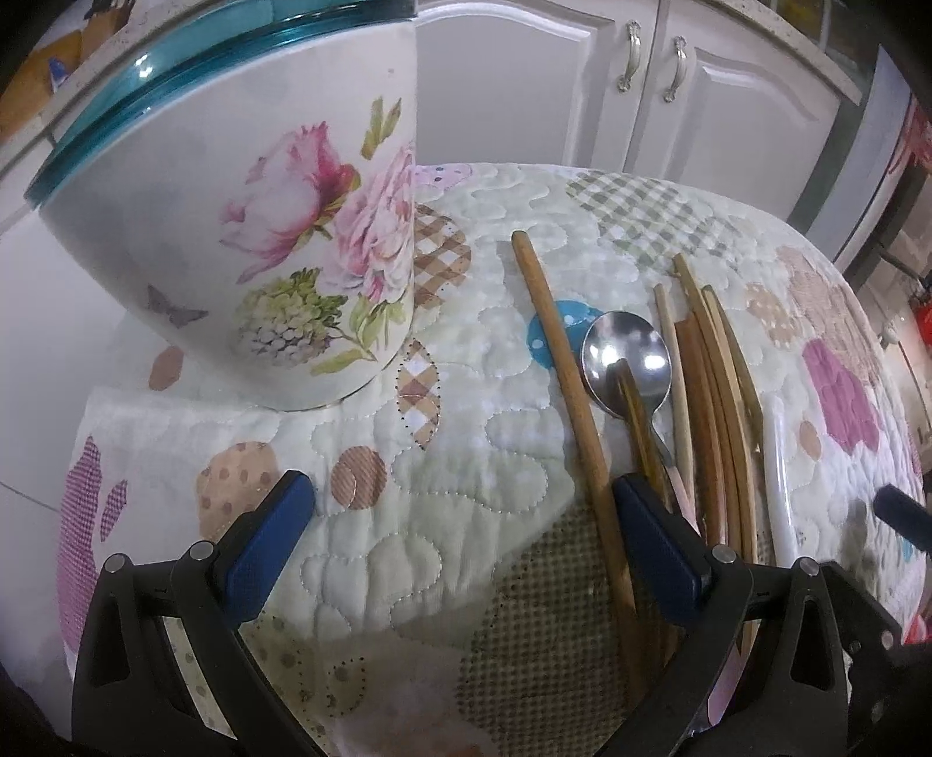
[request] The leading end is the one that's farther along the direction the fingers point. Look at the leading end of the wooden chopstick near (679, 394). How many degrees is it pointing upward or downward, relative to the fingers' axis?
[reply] 44 degrees upward
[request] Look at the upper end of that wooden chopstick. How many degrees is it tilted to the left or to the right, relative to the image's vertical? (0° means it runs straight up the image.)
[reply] 7 degrees to the left
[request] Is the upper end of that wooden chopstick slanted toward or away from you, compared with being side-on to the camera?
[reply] Away from me
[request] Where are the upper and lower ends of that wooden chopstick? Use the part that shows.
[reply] (658, 283) and (686, 507)
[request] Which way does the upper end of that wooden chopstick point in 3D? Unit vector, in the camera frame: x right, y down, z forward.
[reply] [0.18, -0.84, 0.51]
